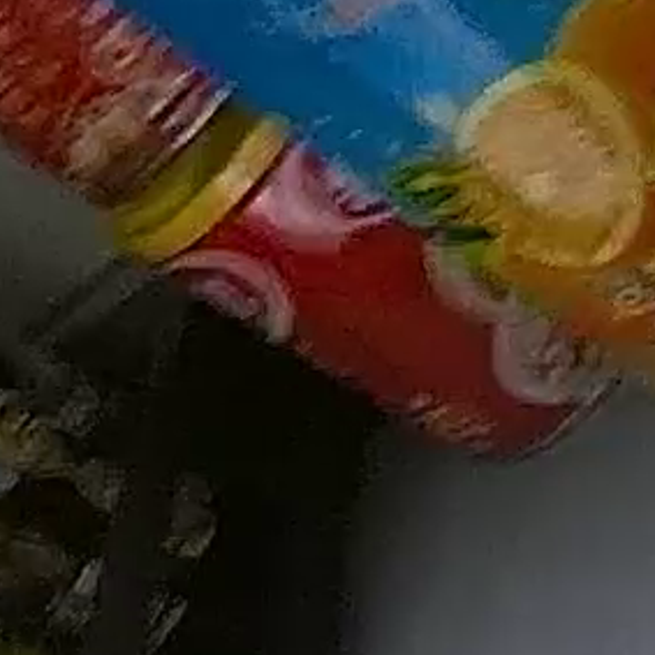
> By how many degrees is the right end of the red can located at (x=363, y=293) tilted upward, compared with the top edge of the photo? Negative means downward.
-36
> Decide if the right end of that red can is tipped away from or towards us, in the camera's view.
away
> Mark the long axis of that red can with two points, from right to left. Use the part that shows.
(x=571, y=440) and (x=159, y=145)
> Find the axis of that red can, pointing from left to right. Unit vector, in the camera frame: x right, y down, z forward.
x=0.74, y=0.50, z=0.45
